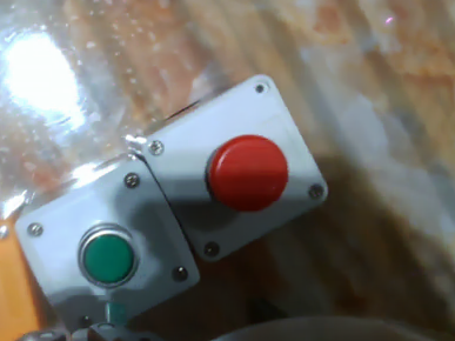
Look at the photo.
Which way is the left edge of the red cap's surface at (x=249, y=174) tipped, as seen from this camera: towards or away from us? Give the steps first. Normal (right, down, forward): (0.24, 0.08, -0.97)
Result: Towards us
